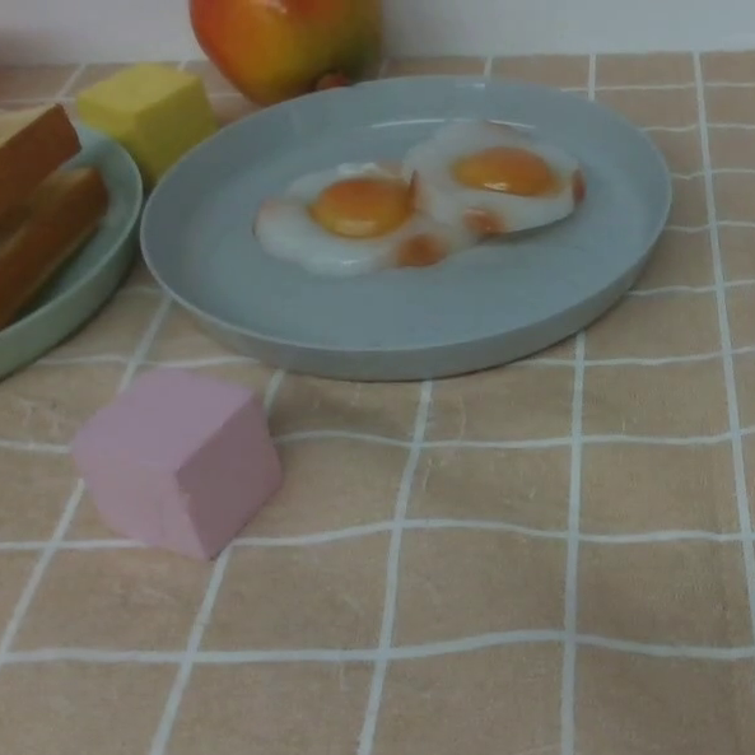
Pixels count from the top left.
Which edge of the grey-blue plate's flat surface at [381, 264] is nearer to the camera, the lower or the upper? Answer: the lower edge
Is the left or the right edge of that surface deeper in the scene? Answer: the left edge
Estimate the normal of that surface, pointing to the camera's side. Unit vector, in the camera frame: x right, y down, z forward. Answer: x=-0.14, y=-0.73, z=-0.67
